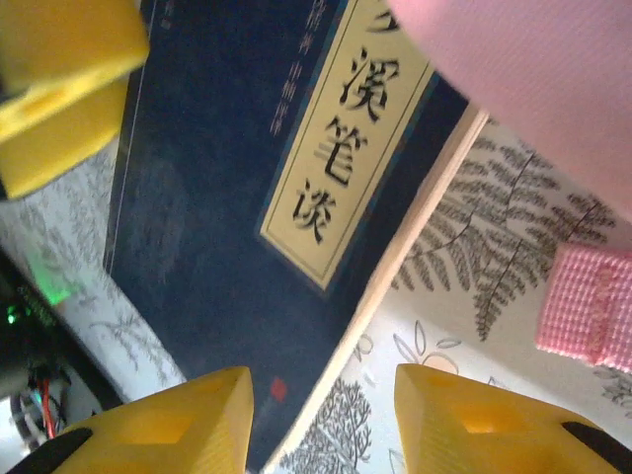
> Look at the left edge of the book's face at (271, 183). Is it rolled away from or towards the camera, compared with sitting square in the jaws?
Away from the camera.
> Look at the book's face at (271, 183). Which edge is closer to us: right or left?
The right edge.
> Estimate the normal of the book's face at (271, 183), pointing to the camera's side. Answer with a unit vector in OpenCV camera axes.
[-0.59, 0.18, -0.79]
